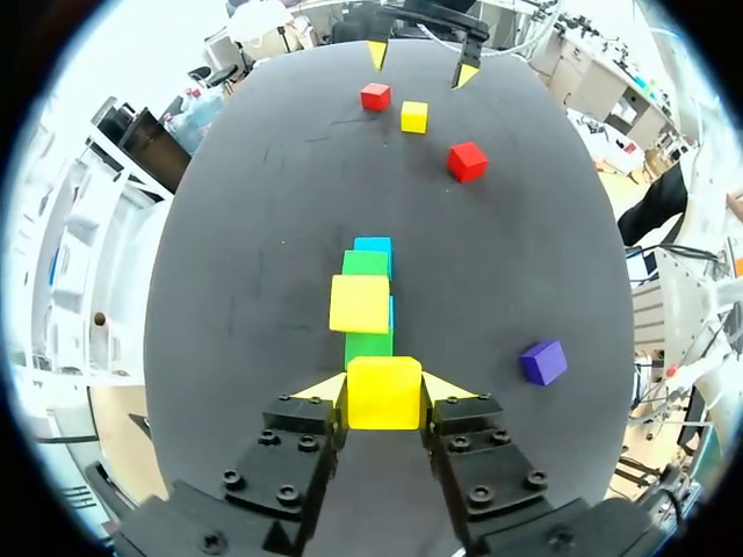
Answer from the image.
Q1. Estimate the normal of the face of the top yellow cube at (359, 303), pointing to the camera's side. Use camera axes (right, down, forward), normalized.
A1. x=-0.07, y=-0.21, z=-0.98

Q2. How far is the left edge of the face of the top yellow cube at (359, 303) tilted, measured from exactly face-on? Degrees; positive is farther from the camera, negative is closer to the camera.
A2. 7

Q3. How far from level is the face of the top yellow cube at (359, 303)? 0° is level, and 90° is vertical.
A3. 3 deg

